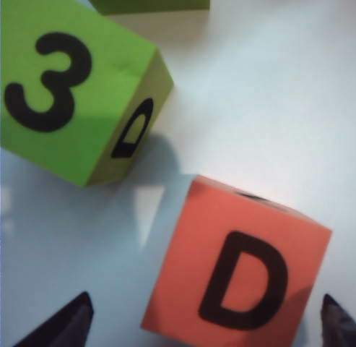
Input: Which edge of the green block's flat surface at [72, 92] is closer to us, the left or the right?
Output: Right
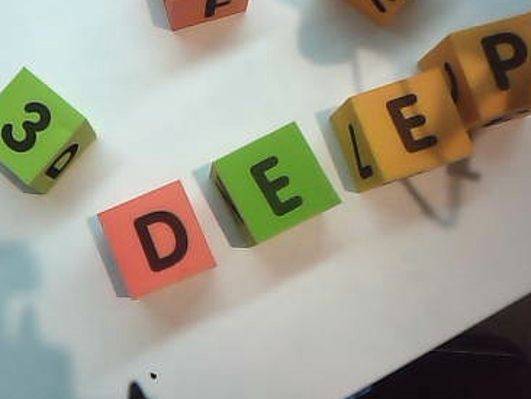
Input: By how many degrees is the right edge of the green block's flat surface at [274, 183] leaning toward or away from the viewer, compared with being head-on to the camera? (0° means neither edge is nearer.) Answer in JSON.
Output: {"direction": "away", "degrees": 7}
